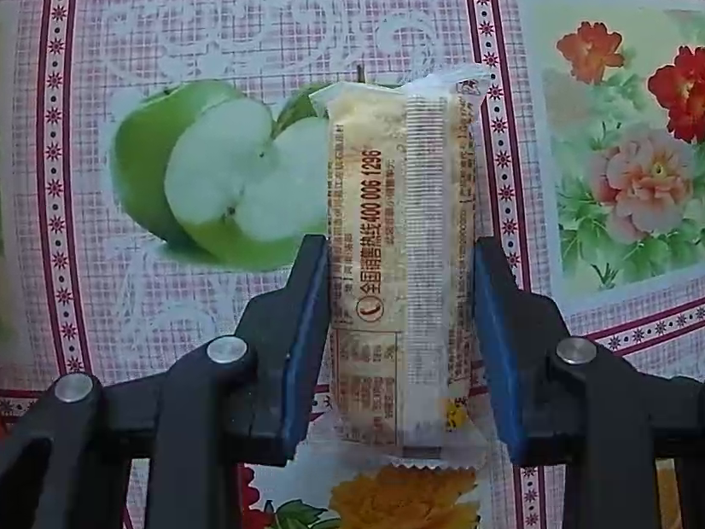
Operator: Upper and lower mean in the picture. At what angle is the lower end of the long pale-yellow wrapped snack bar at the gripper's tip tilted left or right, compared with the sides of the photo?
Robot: 1 deg left
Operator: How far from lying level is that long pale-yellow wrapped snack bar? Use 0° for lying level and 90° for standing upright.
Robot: 2 deg
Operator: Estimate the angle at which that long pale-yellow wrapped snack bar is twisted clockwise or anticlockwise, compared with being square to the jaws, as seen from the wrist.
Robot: 1 deg clockwise
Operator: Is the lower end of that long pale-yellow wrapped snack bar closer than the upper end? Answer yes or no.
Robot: No
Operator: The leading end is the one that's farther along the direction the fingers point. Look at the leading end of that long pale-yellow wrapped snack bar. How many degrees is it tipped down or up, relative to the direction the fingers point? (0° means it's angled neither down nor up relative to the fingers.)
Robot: 66 deg up
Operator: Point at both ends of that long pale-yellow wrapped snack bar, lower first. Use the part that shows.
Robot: (396, 457) and (403, 63)
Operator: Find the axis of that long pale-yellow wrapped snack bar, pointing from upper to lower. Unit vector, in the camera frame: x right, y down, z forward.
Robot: x=-0.02, y=0.99, z=0.14
